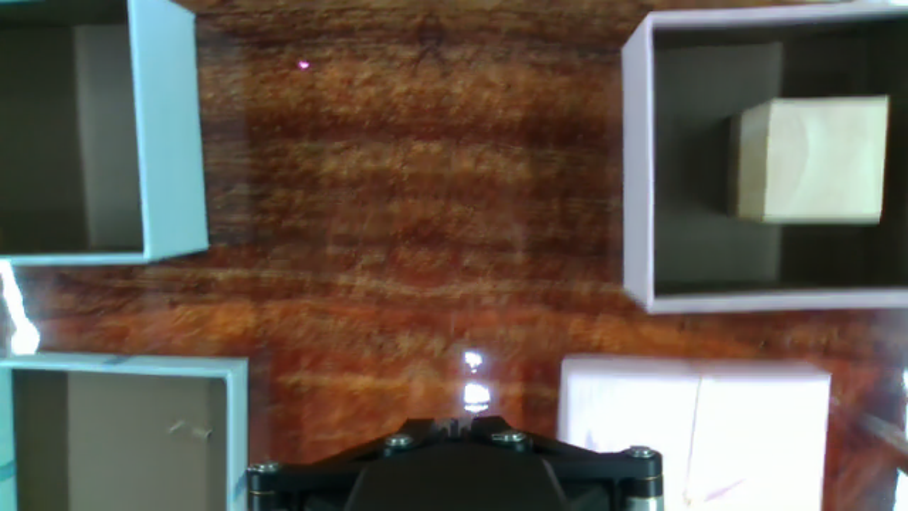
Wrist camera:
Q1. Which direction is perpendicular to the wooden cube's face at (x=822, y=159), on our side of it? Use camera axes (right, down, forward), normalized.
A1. (-0.09, 0.08, -0.99)

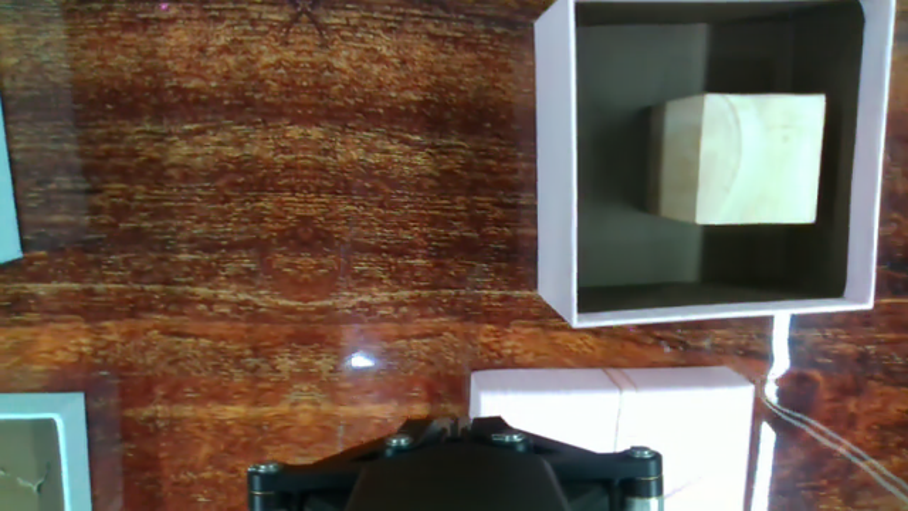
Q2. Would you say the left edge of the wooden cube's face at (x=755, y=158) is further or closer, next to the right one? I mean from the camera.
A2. Closer.

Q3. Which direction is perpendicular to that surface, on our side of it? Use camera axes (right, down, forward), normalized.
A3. (0.08, 0.15, -0.98)

